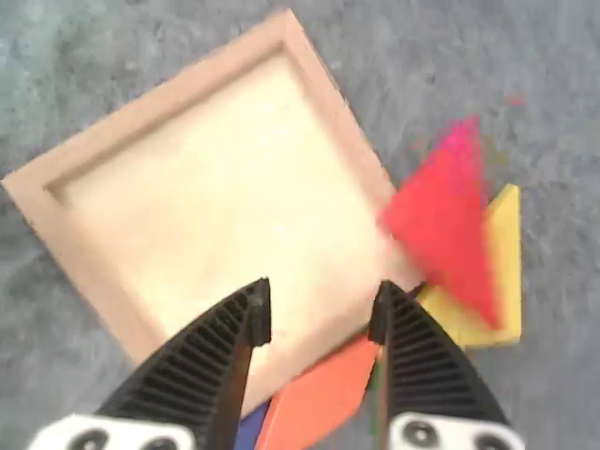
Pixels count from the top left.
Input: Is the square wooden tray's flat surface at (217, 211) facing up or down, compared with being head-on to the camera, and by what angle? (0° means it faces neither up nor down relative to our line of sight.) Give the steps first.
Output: Normal (right, down, forward): (0.18, 0.04, -0.98)
Result: 0 degrees
